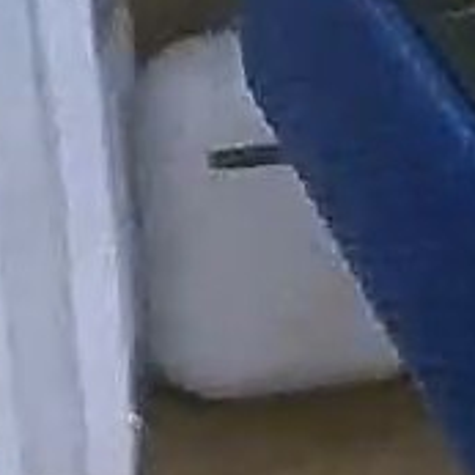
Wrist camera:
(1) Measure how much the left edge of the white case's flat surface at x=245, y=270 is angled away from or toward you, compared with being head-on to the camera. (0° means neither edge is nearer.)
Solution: 1 deg toward.
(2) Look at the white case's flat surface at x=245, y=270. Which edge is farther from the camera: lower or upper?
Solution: Lower.
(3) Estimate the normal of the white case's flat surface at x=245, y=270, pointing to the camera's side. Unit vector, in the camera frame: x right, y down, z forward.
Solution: (0.01, 0.24, -0.97)
